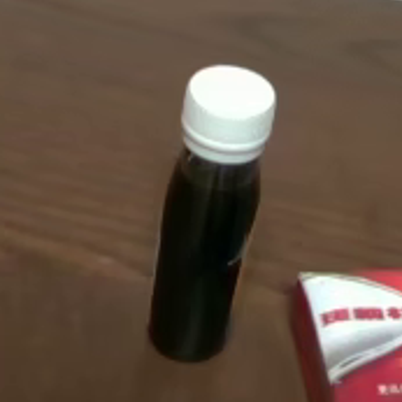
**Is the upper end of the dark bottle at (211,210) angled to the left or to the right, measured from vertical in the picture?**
Right

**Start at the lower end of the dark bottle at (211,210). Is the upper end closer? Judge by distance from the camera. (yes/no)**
Yes

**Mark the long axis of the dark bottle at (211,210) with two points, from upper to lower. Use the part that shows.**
(241,69) and (179,360)

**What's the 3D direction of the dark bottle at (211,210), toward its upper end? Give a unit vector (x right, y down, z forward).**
(0.16, -0.80, -0.58)

